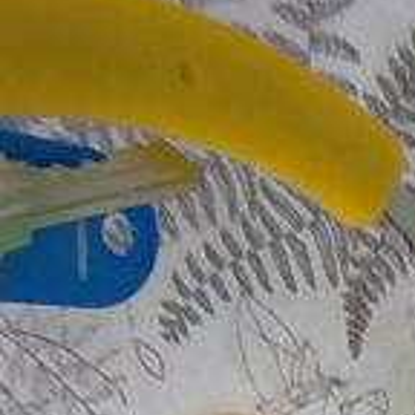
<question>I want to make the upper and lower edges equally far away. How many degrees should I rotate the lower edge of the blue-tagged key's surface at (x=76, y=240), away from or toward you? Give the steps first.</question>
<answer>Normal (right, down, forward): [0.55, 0.26, -0.79]
Result: Turn it 18 degrees toward me.</answer>
